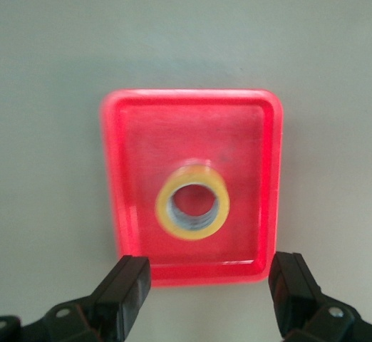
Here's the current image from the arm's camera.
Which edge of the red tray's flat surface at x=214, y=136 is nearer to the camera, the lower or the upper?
Upper
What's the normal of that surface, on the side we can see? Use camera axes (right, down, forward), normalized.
(-0.06, 0.28, -0.96)
